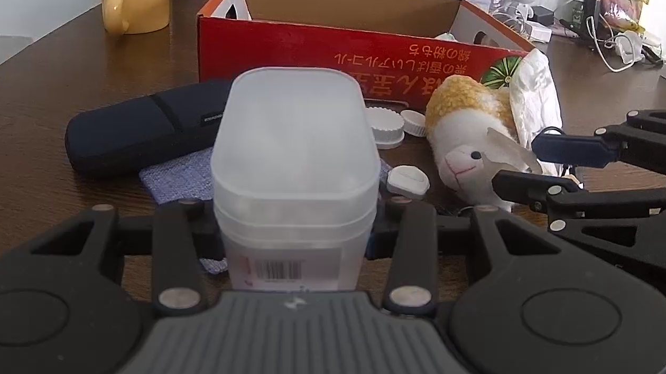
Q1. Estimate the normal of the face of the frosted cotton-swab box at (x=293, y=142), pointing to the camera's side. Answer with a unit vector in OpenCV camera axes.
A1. [0.12, -0.60, -0.79]

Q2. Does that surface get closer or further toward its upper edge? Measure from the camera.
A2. further

